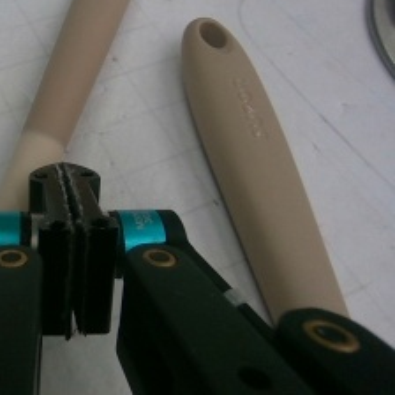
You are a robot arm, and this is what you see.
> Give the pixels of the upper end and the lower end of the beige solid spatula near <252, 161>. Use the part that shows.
<199, 18> and <309, 318>
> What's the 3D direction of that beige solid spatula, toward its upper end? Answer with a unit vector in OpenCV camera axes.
[-0.23, -0.92, 0.33]
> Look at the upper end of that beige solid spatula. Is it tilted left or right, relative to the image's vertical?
left
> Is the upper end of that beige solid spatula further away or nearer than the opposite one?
further away
